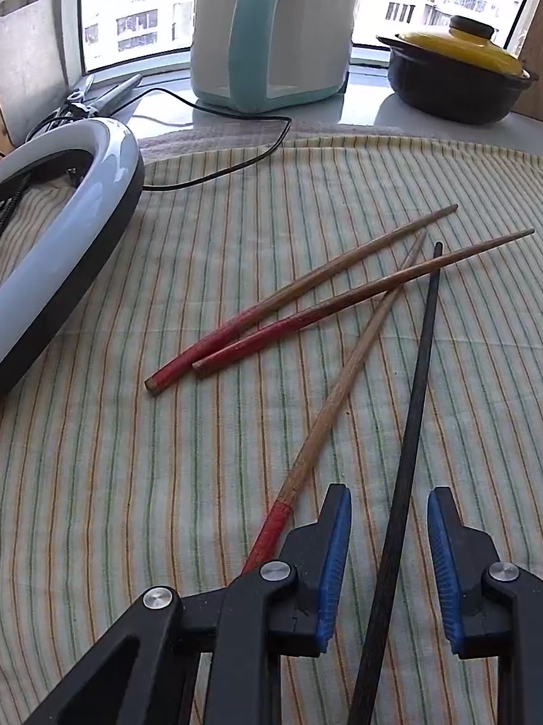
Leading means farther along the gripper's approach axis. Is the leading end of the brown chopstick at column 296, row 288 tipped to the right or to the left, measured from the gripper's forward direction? Right.
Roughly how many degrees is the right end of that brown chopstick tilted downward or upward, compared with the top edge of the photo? 31 deg up.
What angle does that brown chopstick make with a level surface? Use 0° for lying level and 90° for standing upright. 1 deg.
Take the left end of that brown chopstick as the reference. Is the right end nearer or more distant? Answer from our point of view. More distant.
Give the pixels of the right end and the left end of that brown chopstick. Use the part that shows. column 457, row 206 and column 146, row 389
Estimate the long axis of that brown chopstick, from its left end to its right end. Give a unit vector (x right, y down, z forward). x=0.78, y=-0.54, z=0.31
